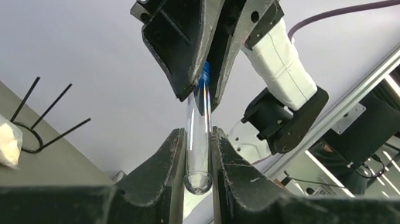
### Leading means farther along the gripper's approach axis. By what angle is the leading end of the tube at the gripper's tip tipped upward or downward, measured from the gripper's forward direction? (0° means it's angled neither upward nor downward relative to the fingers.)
down by 14 degrees

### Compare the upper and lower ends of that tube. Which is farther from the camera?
upper

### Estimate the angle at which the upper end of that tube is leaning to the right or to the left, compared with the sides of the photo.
right by 3 degrees

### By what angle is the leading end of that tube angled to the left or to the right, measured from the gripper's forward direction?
right by 2 degrees

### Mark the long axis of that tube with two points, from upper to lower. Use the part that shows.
(203, 62) and (196, 194)

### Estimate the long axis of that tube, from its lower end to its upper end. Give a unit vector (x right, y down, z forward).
(0.03, -0.63, 0.78)

